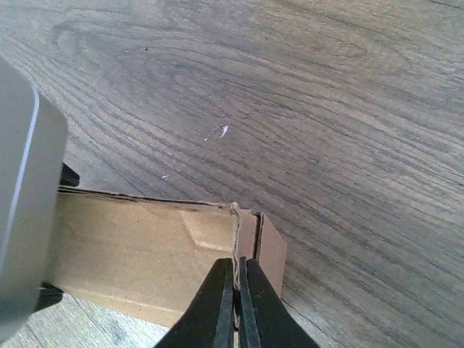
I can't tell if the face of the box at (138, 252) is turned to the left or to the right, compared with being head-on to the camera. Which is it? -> to the left
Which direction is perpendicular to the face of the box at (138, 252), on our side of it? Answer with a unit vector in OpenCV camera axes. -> [-0.21, -0.29, -0.93]
